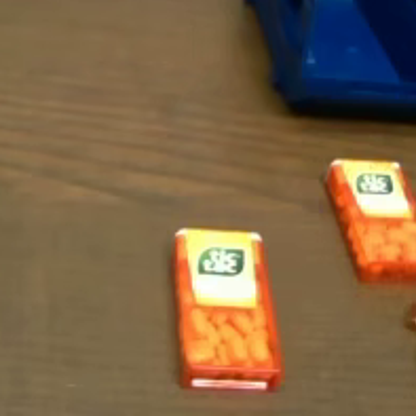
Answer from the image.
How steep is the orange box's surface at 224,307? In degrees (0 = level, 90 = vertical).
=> 4 degrees
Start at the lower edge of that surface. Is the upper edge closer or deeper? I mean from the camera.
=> Deeper
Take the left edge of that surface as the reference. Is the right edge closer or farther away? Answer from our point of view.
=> Farther away
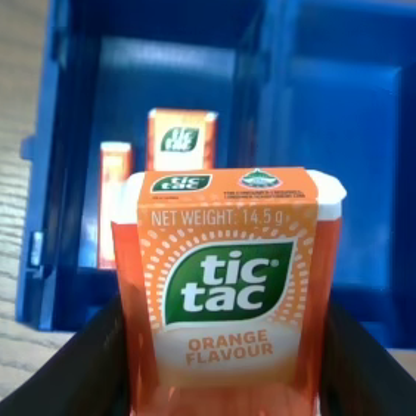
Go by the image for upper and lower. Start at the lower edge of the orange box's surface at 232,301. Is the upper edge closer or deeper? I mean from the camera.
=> Closer
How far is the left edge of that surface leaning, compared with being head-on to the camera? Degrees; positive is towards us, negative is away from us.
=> 4
